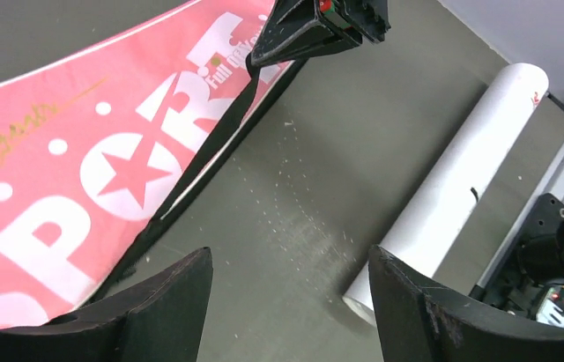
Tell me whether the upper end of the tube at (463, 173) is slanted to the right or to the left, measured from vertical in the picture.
To the right.

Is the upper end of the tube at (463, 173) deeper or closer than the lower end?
Deeper.

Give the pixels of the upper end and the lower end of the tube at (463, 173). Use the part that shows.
(530, 64) and (407, 264)

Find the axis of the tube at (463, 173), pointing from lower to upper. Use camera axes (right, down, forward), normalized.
x=0.60, y=-0.72, z=0.34

